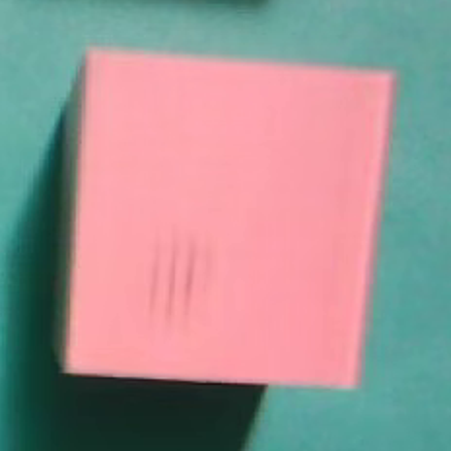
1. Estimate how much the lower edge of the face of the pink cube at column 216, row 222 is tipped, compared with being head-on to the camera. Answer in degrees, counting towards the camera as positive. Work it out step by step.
Normal (right, down, forward): (0.19, -0.03, -0.98)
Result: 2
